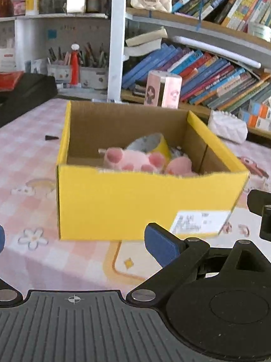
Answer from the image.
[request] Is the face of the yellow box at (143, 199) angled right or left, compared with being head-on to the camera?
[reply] right
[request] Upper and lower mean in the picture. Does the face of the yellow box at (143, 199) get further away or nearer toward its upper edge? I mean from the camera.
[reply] nearer
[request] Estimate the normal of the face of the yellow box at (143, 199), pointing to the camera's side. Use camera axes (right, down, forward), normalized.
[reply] (0.18, 0.61, -0.77)
